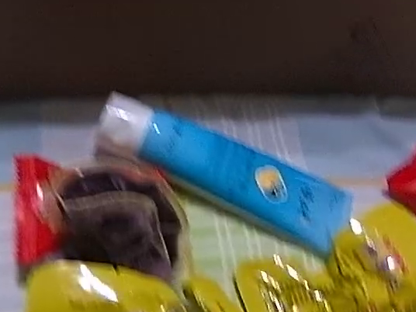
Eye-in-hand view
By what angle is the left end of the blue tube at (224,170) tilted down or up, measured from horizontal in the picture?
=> 27° up
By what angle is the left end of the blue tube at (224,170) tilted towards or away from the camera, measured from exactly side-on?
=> 13° towards the camera
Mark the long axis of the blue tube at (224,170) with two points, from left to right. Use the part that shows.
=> (103,111) and (343,232)
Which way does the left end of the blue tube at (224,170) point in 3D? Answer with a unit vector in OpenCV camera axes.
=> [-0.88, -0.43, -0.19]
